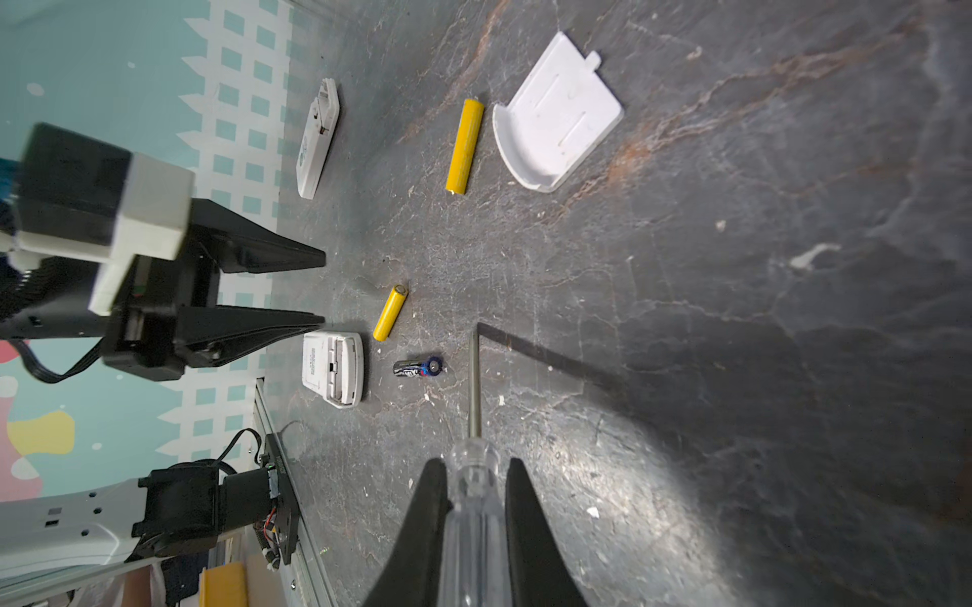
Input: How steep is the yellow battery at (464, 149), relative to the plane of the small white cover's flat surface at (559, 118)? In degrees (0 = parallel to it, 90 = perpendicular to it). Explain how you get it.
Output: Ends: lower (453, 194); upper (475, 100)
Axis, upper to lower (right, down, forward): x=-0.27, y=0.93, z=0.27
Other normal: x=-0.74, y=-0.04, z=-0.67
Result: 1°
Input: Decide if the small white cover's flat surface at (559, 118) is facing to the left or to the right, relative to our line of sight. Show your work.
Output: Normal (right, down, forward): x=-0.74, y=-0.04, z=-0.67
Result: To the left
